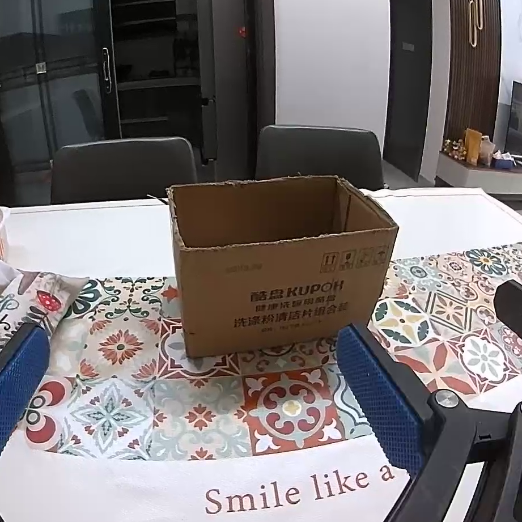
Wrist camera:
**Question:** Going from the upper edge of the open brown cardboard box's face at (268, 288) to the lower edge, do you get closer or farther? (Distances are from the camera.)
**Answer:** farther

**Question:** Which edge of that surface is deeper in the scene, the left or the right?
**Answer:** right

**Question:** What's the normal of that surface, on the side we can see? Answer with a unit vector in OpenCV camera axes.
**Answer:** (0.25, 0.58, -0.78)

